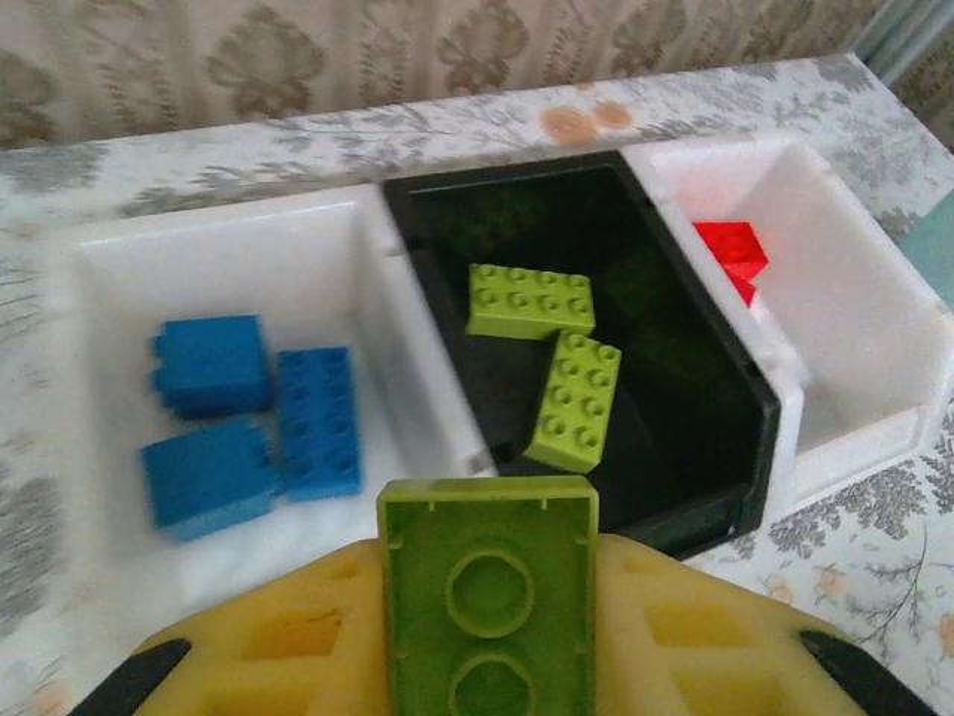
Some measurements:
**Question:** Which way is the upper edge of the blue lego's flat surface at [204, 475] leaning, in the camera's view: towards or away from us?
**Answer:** Away

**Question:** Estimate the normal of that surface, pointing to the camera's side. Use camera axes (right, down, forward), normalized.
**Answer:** [0.23, -0.41, -0.88]

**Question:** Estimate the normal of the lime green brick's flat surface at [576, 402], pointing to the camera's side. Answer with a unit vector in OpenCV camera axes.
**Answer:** [0.22, -0.47, -0.85]

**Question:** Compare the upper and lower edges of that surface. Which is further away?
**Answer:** Upper

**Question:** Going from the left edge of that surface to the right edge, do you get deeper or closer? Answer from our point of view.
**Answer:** Deeper

